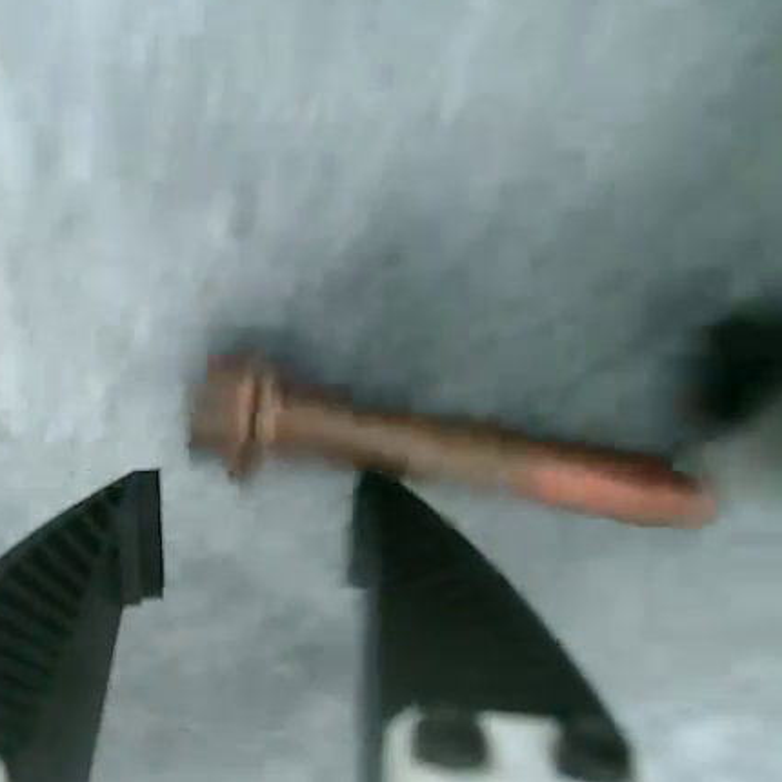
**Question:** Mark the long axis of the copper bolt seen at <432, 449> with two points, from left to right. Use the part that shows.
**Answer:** <194, 405> and <715, 501>

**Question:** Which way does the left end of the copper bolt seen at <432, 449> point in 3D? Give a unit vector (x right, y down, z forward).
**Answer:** (-0.97, -0.17, -0.19)

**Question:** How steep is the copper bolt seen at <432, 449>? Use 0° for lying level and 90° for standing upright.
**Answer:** 1 degree

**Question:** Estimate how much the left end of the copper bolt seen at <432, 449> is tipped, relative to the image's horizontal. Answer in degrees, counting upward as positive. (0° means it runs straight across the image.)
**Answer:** 10

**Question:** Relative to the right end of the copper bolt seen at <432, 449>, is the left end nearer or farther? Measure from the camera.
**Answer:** Nearer

